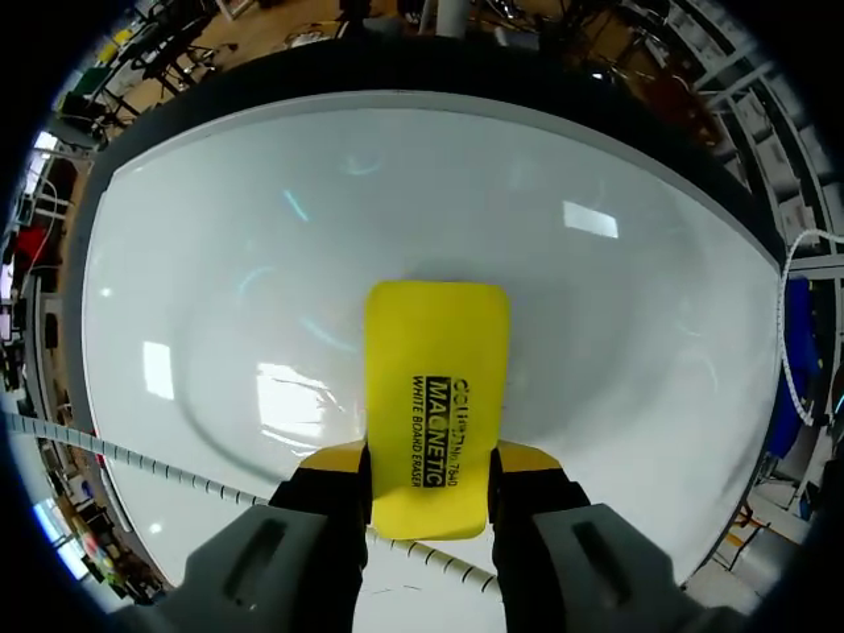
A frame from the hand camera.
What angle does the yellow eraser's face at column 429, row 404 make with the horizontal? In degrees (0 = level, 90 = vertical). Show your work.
Normal (right, down, forward): [-0.01, -0.07, -1.00]
Up: [0.00, 0.00, -1.00]
Result: 4°
